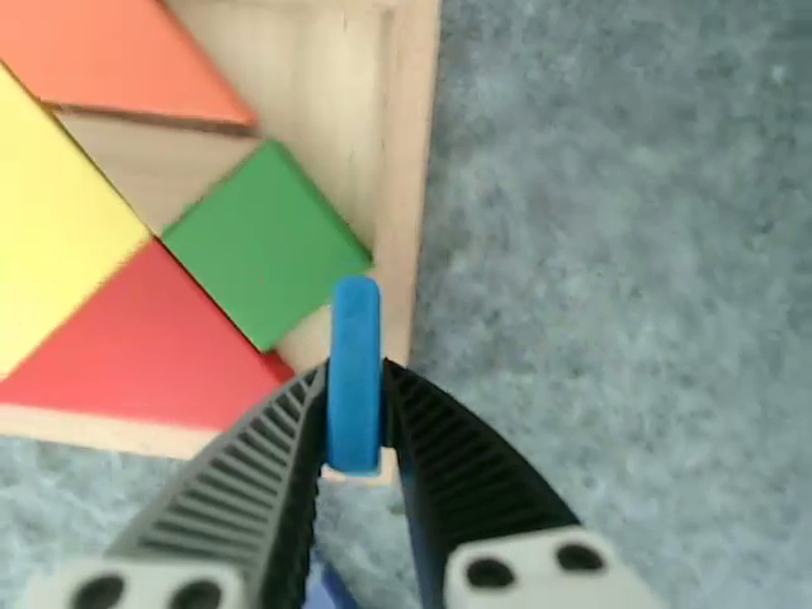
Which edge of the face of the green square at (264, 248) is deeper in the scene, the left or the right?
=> left
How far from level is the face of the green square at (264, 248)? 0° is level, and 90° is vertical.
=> 1°
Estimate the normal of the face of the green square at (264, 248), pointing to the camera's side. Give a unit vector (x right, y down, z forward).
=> [-0.09, 0.27, -0.96]
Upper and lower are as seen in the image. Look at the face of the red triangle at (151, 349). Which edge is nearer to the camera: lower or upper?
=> upper
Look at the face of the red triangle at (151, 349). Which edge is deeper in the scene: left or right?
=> left
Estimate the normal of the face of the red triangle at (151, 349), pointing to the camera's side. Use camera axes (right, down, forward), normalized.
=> [-0.09, 0.29, -0.95]
